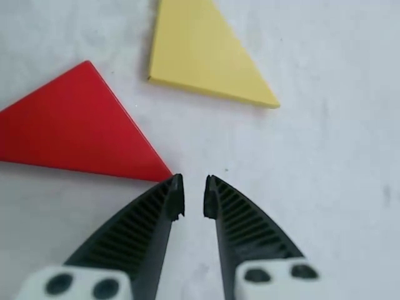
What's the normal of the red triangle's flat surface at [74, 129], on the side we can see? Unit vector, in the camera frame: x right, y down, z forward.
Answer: x=0.30, y=0.01, z=-0.96
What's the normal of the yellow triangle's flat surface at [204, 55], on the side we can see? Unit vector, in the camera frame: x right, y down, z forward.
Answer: x=0.26, y=-0.01, z=-0.97
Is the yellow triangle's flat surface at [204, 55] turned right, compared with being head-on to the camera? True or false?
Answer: true
